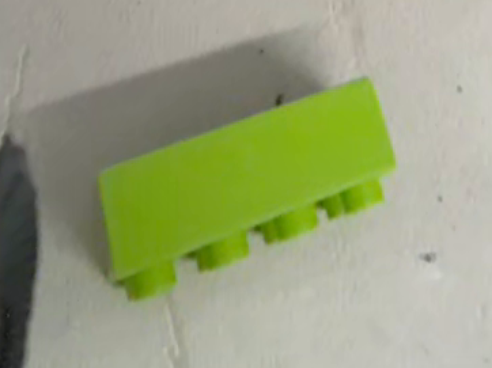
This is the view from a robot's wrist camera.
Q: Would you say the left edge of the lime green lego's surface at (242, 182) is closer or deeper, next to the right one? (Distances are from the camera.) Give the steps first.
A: Normal (right, down, forward): [0.16, -0.09, -0.98]
Result: closer
